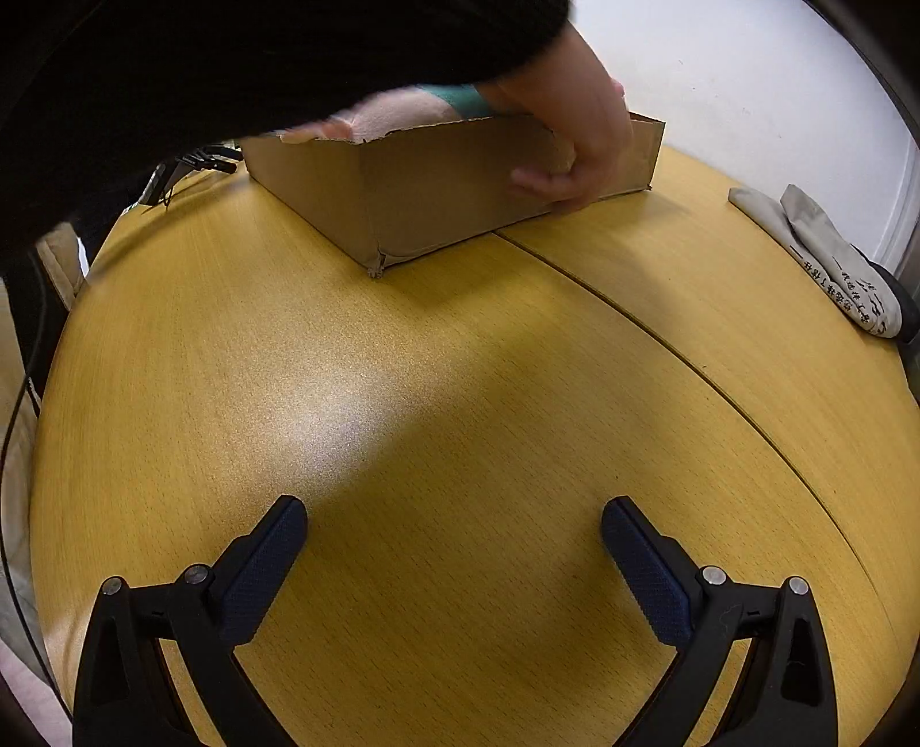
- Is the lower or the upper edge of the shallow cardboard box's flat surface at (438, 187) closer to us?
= upper
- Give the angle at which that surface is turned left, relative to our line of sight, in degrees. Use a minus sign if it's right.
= -35
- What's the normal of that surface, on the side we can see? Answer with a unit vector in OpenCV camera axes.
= x=0.60, y=0.61, z=-0.52
